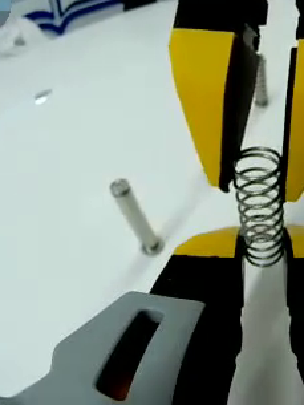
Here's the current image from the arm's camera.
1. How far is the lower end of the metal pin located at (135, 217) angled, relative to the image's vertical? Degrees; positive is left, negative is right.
-29
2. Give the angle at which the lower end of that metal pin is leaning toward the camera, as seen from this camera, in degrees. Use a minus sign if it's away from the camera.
-47
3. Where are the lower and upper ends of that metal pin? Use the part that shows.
(157, 253) and (116, 180)
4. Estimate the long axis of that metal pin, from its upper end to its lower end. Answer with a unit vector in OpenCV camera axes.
(0.28, 0.66, 0.70)
